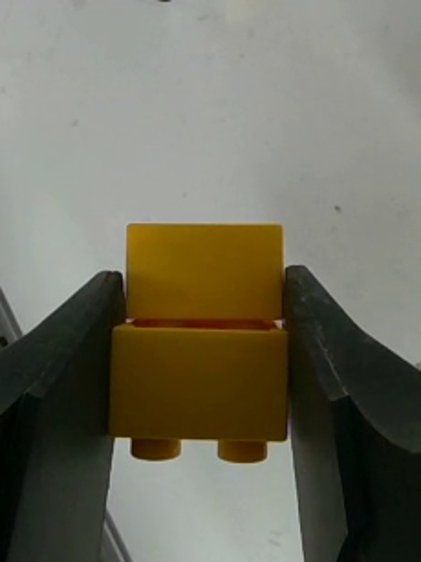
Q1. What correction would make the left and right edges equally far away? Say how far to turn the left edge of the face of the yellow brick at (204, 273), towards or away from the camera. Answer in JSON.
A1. {"turn": "towards", "degrees": 3}

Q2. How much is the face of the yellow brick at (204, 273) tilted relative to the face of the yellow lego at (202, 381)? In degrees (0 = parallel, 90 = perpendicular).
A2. 12 degrees

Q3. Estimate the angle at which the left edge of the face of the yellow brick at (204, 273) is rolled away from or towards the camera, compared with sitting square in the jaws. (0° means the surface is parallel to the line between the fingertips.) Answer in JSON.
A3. {"direction": "none", "degrees": 0}

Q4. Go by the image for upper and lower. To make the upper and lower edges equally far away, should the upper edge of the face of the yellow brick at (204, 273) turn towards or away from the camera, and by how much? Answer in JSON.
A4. {"turn": "towards", "degrees": 14}

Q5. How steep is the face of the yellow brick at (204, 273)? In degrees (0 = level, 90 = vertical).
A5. 42 degrees

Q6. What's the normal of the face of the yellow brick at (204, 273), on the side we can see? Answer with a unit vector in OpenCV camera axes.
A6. [-0.04, -0.24, -0.97]

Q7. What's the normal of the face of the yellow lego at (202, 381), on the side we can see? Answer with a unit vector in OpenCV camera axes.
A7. [0.01, -0.04, -1.00]

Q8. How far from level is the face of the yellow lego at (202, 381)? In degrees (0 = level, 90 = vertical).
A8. 40 degrees

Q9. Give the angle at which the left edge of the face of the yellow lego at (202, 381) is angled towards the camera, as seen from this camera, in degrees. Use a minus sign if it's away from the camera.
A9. 0

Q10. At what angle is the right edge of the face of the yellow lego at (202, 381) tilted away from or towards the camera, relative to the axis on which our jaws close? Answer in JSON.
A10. {"direction": "away", "degrees": 3}

